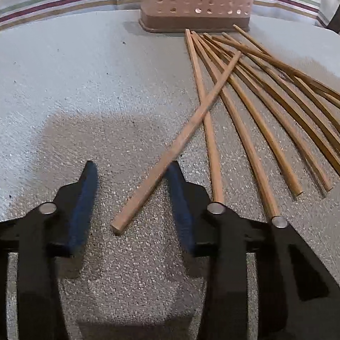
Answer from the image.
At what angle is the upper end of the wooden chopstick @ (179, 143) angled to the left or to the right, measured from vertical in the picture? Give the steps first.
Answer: Ends: upper (239, 51); lower (111, 230)
Result: to the right by 36 degrees
